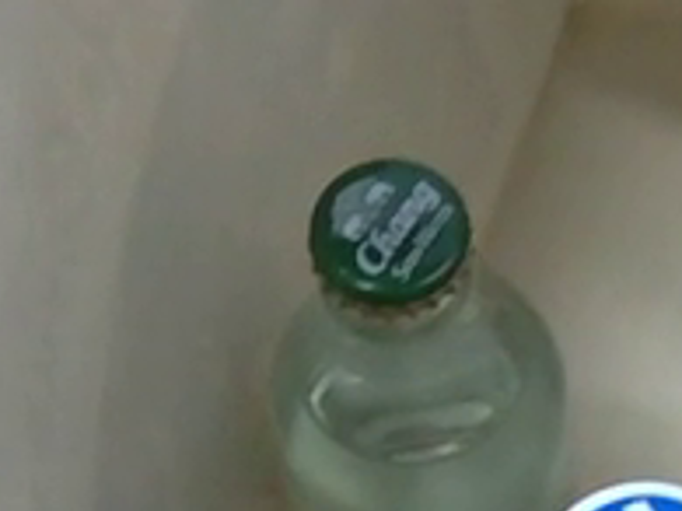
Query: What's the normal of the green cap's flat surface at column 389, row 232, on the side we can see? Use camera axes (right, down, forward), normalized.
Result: [-0.09, -0.49, -0.87]
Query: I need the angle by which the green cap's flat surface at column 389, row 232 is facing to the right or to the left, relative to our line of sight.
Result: 4° left
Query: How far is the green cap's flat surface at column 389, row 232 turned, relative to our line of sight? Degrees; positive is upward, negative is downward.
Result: 30
